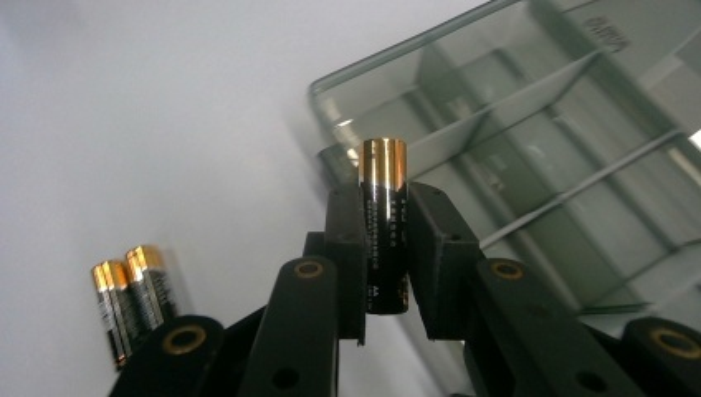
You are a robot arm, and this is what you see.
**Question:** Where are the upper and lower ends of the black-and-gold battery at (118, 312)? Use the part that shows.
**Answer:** (106, 261) and (131, 364)

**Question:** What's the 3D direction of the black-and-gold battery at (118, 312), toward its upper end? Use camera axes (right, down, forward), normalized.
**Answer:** x=-0.44, y=-0.84, z=0.32

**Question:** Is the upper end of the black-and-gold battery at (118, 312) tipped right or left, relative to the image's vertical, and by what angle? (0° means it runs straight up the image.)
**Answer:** Left by 14 degrees.

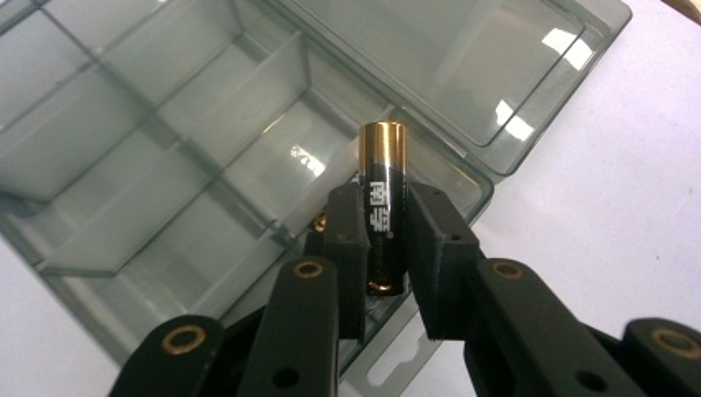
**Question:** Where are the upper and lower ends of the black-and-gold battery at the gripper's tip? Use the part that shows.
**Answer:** (382, 122) and (387, 295)

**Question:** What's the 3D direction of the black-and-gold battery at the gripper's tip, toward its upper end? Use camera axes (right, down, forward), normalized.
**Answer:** x=-0.03, y=-1.00, z=0.04

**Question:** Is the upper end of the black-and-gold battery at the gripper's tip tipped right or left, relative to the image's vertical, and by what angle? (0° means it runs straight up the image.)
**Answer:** Left by 2 degrees.

